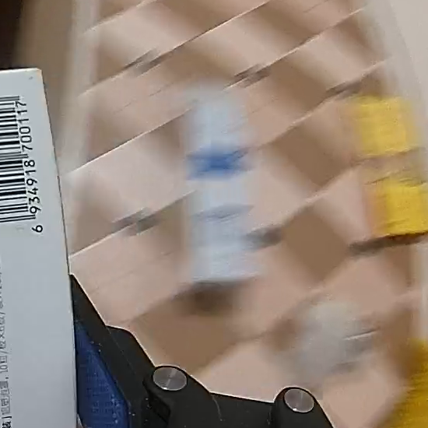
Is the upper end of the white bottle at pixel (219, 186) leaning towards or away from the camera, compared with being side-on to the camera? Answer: away
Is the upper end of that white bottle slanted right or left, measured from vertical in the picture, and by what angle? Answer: 3 deg left
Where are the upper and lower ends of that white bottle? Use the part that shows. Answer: (210, 86) and (220, 286)
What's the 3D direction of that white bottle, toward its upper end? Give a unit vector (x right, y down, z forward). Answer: x=-0.04, y=-0.92, z=0.39
